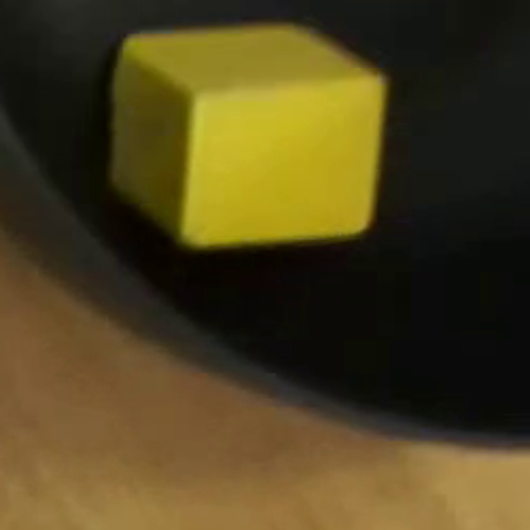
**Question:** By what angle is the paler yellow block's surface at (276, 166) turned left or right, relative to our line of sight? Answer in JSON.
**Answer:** {"direction": "right", "degrees": 33}

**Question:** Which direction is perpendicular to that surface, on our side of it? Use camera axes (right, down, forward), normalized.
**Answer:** (0.55, 0.02, -0.84)

